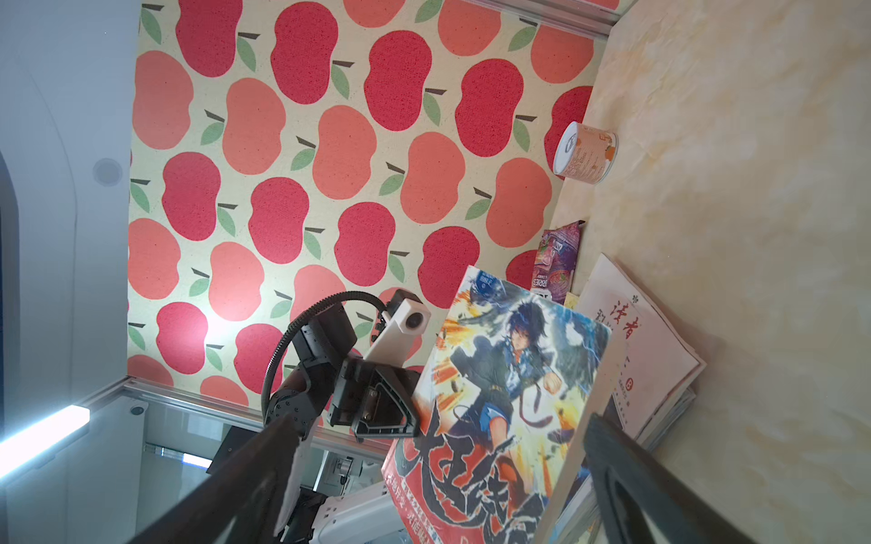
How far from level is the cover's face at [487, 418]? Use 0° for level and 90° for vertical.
44 degrees

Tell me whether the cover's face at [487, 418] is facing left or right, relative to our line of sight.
left

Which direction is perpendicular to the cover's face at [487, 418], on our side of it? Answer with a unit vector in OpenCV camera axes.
(-0.66, -0.30, -0.69)

